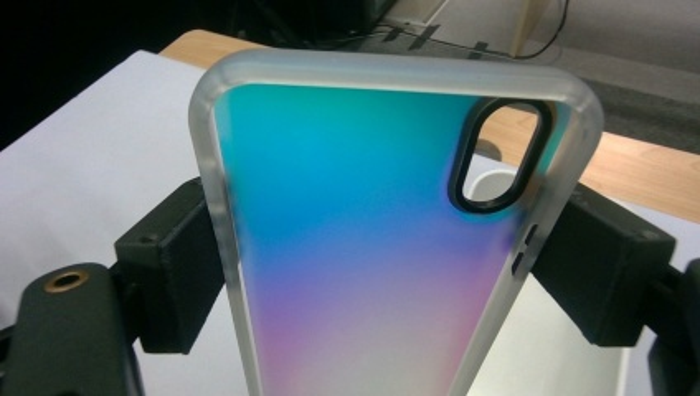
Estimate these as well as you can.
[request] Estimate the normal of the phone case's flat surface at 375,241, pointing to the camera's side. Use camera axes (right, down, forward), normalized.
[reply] [-0.02, 0.53, -0.85]
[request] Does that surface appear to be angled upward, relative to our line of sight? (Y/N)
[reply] N
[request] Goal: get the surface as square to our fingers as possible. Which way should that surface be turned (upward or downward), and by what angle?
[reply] Turn it up by 14°
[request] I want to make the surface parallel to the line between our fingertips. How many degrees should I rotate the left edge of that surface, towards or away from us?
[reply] Turn it towards us by 1°
